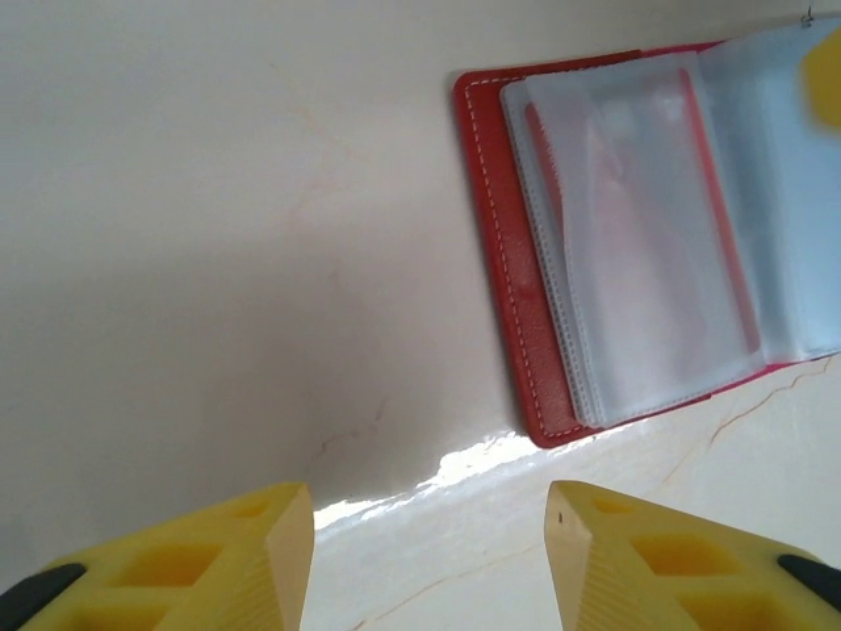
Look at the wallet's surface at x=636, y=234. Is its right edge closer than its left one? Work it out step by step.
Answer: Normal (right, down, forward): [0.17, 0.04, -0.98]
Result: no
